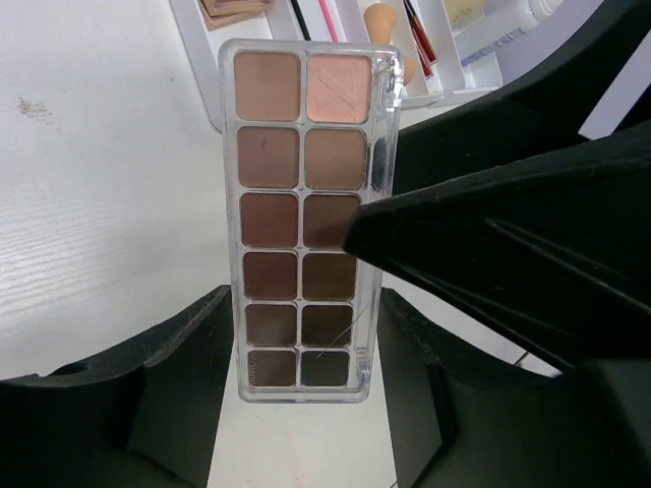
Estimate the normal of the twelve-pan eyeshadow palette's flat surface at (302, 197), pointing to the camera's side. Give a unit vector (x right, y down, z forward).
x=0.05, y=0.36, z=-0.93
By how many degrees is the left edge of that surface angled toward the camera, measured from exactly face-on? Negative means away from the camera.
0
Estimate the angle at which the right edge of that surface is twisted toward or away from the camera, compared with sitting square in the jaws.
3° away
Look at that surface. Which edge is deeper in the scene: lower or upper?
lower
